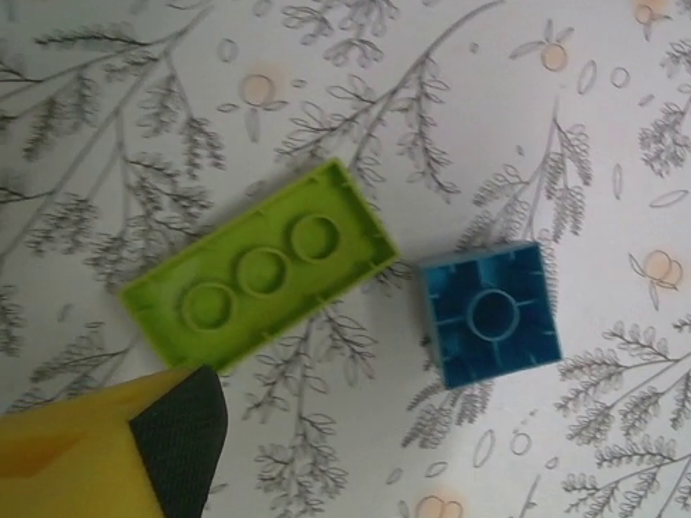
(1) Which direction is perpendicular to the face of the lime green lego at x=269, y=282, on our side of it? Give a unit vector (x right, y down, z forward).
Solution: x=0.05, y=0.03, z=-1.00
